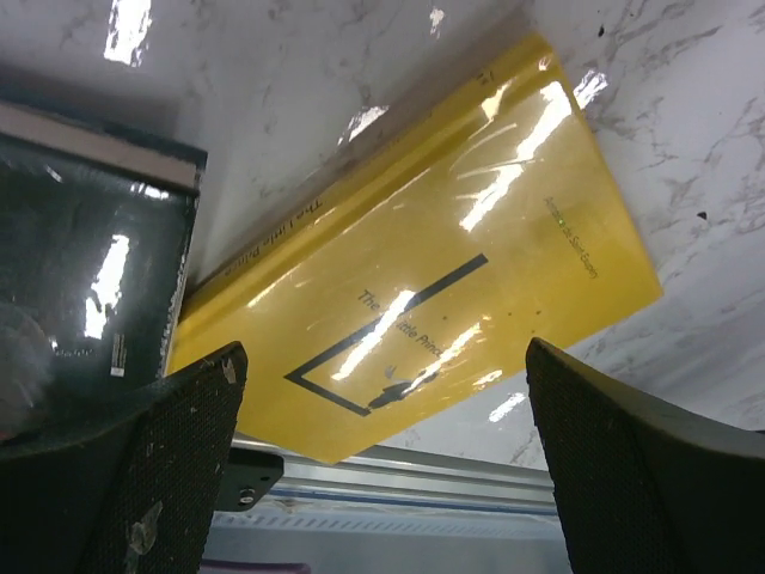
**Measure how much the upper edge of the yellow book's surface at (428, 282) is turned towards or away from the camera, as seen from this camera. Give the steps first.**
Normal (right, down, forward): x=0.15, y=0.70, z=-0.70
Result: Towards by 46°

